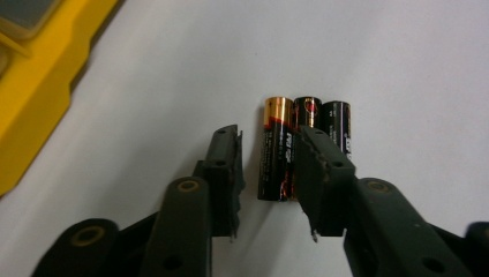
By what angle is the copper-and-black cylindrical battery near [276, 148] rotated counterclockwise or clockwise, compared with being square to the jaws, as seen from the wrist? 5° clockwise
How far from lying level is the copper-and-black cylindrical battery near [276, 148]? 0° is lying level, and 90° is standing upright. 7°
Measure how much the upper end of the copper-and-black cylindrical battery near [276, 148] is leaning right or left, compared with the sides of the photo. 4° right
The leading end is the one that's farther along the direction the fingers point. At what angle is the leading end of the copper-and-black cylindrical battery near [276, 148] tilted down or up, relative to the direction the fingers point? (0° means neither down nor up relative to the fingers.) 66° up
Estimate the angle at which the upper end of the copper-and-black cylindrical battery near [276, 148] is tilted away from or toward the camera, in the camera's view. 4° away
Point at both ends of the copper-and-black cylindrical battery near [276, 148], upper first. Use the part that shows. [280, 97] and [273, 200]
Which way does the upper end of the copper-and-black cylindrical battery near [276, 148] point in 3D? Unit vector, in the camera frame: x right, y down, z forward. x=0.08, y=-0.99, z=0.09
